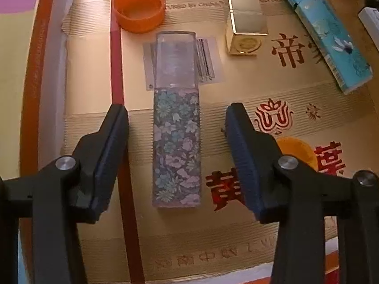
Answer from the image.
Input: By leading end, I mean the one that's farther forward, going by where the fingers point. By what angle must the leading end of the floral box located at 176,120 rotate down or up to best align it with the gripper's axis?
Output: Turn it 44° down
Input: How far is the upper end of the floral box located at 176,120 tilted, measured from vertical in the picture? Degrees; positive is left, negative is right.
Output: 0
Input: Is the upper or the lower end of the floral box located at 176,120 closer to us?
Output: Lower
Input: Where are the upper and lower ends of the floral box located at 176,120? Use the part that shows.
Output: 175,31 and 176,208
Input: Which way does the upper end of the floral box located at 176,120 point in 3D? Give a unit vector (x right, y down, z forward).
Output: x=-0.02, y=-0.99, z=0.17
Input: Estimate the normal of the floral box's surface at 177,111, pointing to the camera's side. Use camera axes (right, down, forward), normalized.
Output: x=0.09, y=-0.17, z=-0.98
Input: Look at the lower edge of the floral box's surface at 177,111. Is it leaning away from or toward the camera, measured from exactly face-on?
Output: Toward
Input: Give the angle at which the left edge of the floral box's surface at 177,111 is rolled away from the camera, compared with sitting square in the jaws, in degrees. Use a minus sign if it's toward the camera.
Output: -2
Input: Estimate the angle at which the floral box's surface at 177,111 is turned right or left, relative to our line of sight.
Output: 3° right
